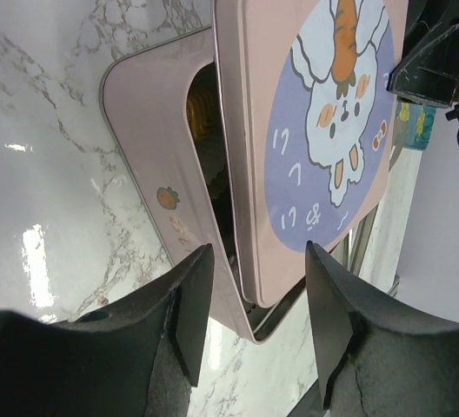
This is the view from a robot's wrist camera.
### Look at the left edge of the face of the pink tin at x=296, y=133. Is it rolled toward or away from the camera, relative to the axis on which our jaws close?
toward

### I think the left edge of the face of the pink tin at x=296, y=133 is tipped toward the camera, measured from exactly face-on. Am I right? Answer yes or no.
yes

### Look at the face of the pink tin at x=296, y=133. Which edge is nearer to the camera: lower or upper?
upper

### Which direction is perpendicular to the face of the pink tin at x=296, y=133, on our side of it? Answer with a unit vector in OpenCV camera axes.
x=0.72, y=0.29, z=-0.63

